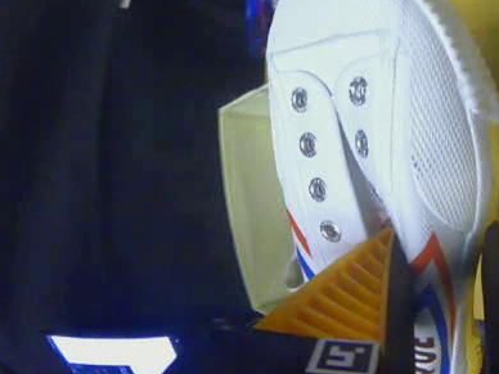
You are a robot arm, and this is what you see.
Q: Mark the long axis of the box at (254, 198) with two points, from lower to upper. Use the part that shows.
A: (280, 309) and (242, 85)
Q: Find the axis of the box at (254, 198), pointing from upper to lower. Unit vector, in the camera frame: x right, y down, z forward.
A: [0.10, 0.99, -0.01]
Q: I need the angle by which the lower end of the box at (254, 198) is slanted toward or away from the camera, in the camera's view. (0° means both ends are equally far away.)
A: Away by 2 degrees
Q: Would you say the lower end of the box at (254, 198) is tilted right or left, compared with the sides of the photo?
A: Right
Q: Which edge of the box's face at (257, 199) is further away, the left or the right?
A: Right
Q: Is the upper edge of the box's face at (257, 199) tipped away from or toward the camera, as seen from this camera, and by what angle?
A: Away by 2 degrees
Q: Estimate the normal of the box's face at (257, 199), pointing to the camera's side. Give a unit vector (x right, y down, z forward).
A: [0.47, -0.05, -0.88]
